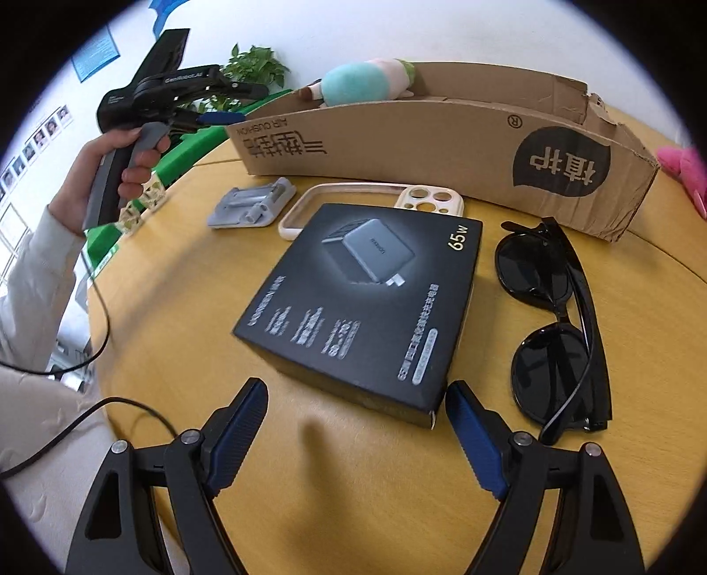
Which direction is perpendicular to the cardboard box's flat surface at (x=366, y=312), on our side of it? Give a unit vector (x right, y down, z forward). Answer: x=-0.22, y=-0.59, z=-0.78
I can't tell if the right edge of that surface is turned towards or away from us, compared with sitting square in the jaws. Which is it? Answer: towards us
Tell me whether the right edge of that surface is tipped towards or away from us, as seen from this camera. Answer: towards us
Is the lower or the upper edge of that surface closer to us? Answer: the lower edge
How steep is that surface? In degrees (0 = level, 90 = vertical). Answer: 2°
